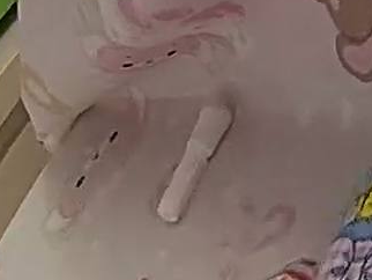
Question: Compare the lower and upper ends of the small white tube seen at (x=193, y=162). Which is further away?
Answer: Upper

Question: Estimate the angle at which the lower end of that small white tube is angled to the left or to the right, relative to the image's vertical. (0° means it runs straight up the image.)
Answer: 26° left

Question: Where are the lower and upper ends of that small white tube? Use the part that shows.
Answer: (x=164, y=222) and (x=224, y=102)

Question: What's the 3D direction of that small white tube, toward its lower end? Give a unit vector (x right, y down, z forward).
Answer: x=-0.45, y=0.78, z=-0.44

